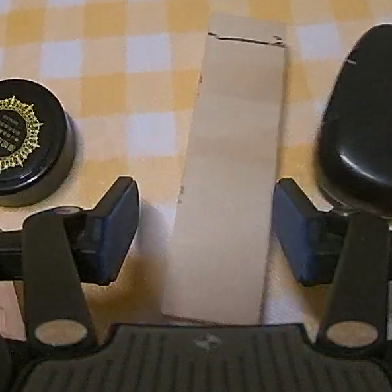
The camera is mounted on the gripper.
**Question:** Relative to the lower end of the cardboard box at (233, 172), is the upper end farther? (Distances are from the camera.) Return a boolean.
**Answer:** True

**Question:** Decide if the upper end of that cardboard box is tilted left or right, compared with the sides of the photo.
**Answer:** Right.

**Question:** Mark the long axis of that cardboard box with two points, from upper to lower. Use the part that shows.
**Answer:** (256, 19) and (208, 323)

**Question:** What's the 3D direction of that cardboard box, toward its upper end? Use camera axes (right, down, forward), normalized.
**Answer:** [0.18, -0.93, 0.31]

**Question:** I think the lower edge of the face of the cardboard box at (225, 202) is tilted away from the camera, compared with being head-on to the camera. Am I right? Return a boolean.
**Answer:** False

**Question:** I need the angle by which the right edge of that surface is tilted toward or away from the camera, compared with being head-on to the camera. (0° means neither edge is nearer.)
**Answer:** Away by 3 degrees.

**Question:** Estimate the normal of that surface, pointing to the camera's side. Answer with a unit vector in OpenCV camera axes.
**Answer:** [0.00, -0.31, -0.95]

